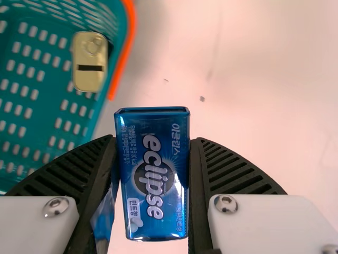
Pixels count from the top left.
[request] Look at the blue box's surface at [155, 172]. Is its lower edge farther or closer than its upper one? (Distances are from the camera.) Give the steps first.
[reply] Normal (right, down, forward): [0.00, 0.19, -0.98]
Result: farther
